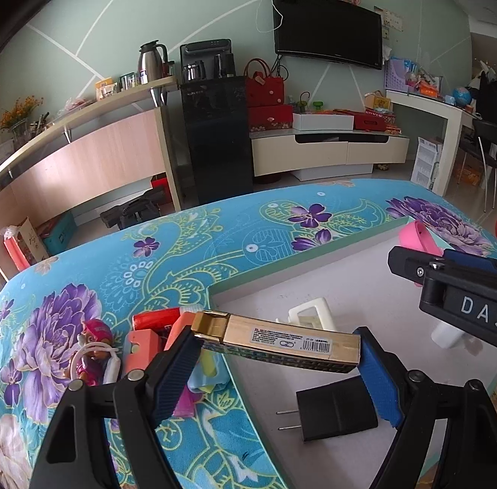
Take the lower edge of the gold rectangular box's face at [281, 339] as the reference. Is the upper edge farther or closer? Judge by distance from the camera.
farther
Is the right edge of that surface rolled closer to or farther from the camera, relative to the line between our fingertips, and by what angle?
0°
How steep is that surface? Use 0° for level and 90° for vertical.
8°
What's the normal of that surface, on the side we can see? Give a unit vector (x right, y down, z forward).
[-0.08, -0.68, -0.73]
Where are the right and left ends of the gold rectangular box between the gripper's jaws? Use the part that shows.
[360, 356] and [192, 322]
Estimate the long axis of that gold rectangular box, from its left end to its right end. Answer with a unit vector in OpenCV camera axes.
[0.96, 0.16, -0.24]
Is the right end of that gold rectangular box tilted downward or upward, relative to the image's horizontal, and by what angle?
down by 12°
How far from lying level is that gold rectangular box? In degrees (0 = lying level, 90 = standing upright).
4°
